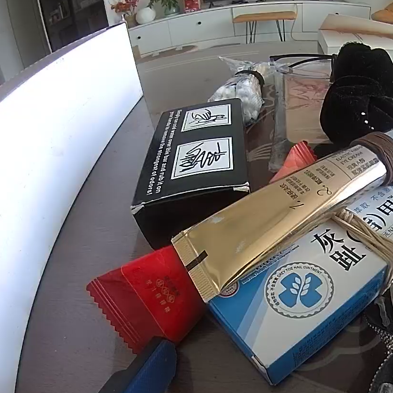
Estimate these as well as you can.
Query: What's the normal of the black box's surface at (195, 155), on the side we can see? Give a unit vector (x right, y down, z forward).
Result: (-0.24, -0.73, -0.64)
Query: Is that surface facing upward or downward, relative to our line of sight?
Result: Up
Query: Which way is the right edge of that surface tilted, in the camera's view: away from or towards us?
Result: Towards
